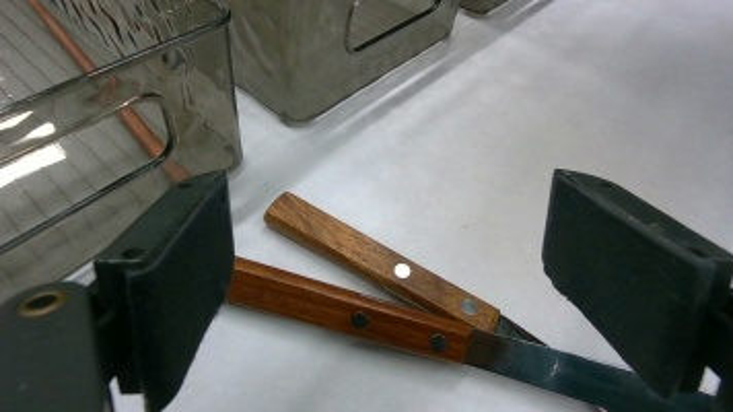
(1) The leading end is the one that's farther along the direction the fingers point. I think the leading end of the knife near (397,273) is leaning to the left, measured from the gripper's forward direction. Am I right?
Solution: Yes
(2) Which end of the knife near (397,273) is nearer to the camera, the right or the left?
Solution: The right end
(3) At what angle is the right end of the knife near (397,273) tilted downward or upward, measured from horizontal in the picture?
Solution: 27° downward
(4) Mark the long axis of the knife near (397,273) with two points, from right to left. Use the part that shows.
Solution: (541,345) and (268,207)
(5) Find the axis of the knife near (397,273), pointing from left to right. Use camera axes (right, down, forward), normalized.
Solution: x=0.88, y=0.41, z=-0.26
